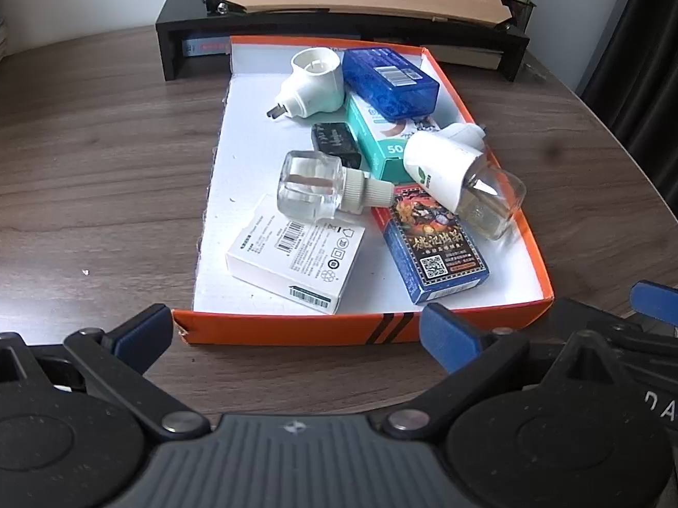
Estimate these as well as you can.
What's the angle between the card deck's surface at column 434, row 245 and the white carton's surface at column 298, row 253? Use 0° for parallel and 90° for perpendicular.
0 degrees
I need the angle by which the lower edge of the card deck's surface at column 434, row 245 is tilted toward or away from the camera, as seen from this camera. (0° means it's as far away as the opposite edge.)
toward the camera by 38 degrees
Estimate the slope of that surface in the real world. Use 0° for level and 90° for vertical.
1 degree
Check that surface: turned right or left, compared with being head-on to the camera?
right
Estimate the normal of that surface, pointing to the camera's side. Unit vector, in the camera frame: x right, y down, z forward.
(0.12, -0.56, -0.82)
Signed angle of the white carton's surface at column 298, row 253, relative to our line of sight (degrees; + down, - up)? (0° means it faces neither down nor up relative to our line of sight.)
-34
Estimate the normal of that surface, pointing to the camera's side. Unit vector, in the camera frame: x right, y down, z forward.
(0.12, -0.56, -0.82)
